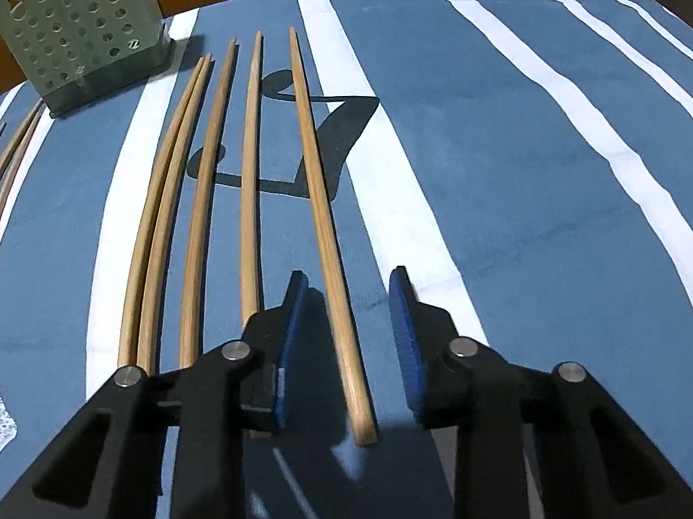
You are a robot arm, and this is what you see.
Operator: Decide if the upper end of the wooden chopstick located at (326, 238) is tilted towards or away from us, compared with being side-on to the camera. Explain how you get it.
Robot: Ends: upper (291, 28); lower (368, 444)
Axis, lower to upper (right, down, forward): [-0.18, -0.86, 0.47]
Result: away from us
